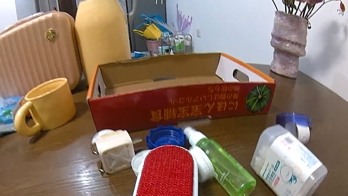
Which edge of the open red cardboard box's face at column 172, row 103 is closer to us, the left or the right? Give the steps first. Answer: Normal (right, down, forward): x=0.27, y=0.45, z=-0.85
Result: the left edge
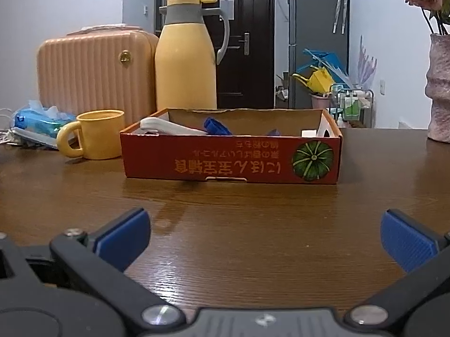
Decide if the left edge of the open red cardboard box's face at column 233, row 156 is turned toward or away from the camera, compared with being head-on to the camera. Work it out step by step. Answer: Normal (right, down, forward): x=-0.16, y=0.38, z=-0.91
Result: away from the camera
